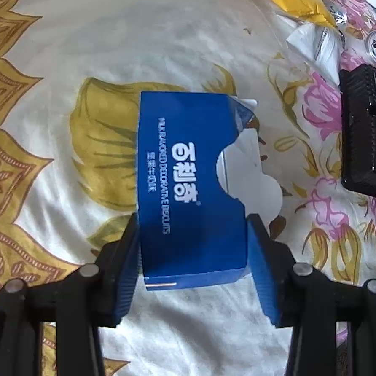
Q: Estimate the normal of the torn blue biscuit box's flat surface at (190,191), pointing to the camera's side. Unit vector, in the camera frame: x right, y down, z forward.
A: [0.13, -0.20, -0.97]
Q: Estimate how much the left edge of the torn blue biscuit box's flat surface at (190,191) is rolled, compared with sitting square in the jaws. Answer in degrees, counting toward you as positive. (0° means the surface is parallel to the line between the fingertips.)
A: 8
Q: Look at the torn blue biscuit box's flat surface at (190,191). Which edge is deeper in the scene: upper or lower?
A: Upper
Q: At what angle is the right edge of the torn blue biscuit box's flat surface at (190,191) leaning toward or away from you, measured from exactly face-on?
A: 8° away
